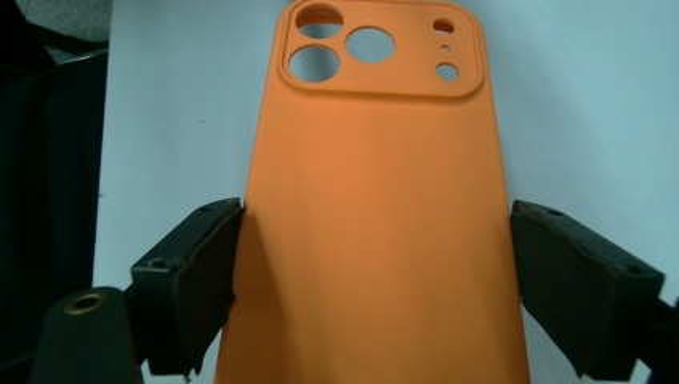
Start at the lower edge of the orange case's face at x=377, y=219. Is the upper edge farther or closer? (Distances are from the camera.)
farther
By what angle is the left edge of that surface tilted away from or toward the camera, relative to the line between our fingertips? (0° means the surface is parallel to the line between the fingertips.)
1° away
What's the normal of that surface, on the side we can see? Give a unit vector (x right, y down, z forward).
(-0.01, -0.37, -0.93)
